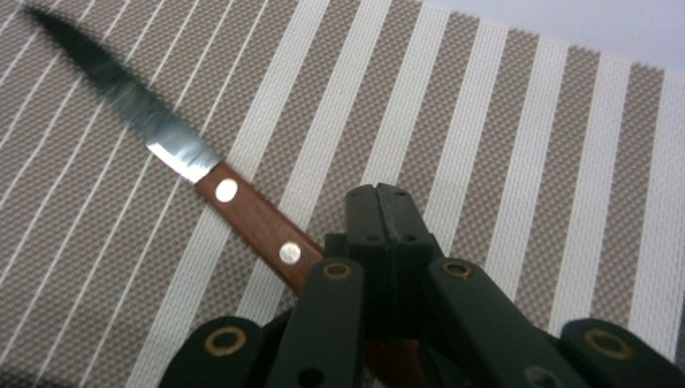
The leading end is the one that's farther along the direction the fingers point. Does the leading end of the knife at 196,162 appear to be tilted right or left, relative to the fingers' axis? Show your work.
Ends: left 32,5; right 313,275
Axis, right to left (right, down, forward): (-0.74, -0.65, 0.19)
Fingers: (-0.01, -0.31, 0.95)
Result: left
